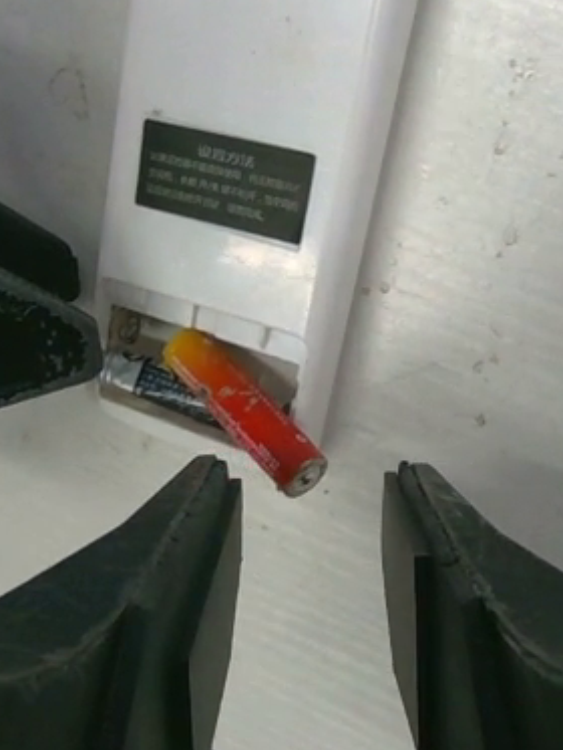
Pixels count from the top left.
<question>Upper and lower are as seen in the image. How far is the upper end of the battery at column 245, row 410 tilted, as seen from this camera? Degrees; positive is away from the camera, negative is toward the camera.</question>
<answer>22</answer>
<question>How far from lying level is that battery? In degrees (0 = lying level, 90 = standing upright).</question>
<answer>12°.</answer>
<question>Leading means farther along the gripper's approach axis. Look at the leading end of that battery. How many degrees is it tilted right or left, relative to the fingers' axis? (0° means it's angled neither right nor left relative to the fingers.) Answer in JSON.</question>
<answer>{"direction": "left", "degrees": 42}</answer>
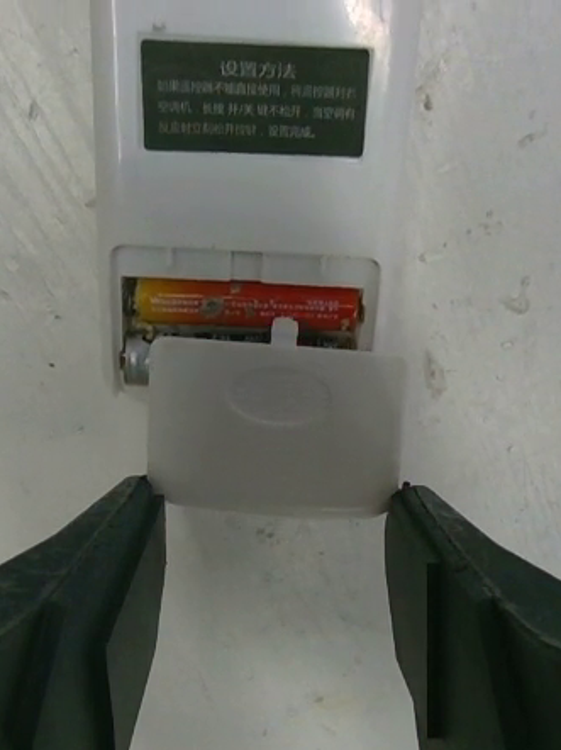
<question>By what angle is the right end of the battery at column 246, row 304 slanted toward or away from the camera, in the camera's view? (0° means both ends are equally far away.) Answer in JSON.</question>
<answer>{"direction": "toward", "degrees": 3}</answer>
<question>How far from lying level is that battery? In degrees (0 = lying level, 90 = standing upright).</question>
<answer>2°.</answer>
